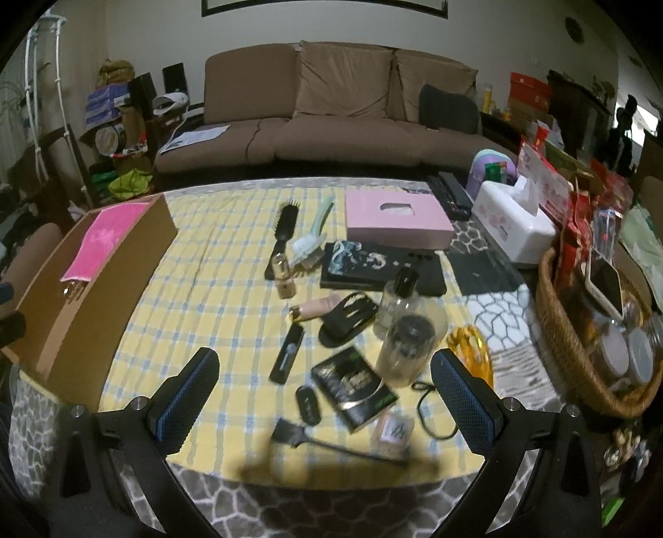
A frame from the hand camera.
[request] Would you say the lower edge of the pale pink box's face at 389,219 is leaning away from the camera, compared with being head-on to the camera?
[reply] No
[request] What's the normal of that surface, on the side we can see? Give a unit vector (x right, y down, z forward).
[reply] x=0.00, y=-0.70, z=-0.71
